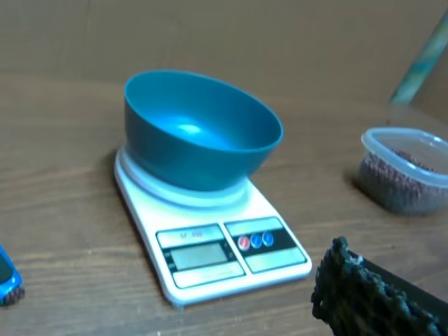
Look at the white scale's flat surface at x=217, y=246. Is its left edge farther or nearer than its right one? Nearer.
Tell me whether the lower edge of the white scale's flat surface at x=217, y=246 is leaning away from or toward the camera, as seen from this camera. Toward.
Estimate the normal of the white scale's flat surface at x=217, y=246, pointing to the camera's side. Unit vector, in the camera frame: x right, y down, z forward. (0.37, -0.72, -0.58)
